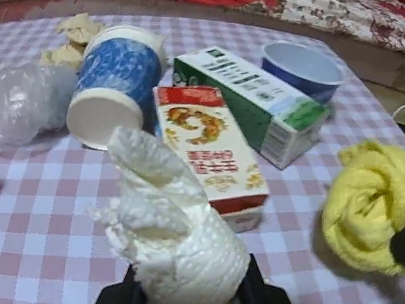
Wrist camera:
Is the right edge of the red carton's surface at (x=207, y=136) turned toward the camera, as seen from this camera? No.
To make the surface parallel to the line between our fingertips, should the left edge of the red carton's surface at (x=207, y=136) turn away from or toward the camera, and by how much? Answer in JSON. {"turn": "away", "degrees": 8}
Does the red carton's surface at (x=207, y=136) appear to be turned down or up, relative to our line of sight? Up.
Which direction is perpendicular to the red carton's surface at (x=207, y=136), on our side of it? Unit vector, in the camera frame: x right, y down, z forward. x=0.18, y=-0.72, z=-0.67
